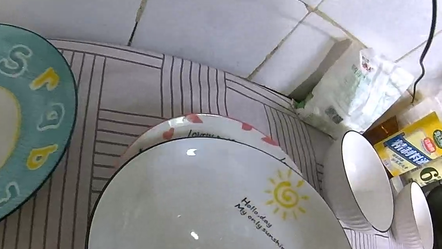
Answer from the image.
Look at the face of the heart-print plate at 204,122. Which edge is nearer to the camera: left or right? Left.
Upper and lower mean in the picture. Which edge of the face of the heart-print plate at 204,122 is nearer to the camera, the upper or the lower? Lower.
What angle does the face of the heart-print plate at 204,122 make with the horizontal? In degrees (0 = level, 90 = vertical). 2 degrees.
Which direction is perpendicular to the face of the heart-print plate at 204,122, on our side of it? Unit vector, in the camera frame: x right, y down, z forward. (0.48, -0.51, -0.71)
